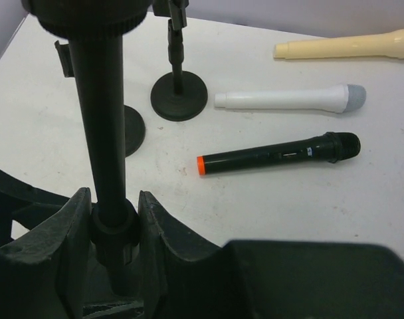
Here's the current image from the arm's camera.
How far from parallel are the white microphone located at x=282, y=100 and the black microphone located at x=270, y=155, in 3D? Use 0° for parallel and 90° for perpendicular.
12 degrees.
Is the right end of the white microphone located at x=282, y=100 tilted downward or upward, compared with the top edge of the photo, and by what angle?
1 degree upward.
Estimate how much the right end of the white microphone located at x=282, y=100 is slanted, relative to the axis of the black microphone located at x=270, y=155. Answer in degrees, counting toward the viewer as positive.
6
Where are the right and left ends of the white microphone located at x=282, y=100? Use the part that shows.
x=365, y=98 and x=214, y=101
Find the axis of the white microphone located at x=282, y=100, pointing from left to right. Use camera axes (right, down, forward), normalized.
[1.00, 0.04, -0.06]
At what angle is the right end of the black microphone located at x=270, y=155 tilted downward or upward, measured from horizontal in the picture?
8 degrees upward.
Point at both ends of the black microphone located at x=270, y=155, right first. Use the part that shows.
x=360, y=143 and x=197, y=166
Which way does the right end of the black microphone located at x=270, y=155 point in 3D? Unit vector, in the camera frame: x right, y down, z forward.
[0.99, -0.15, 0.02]
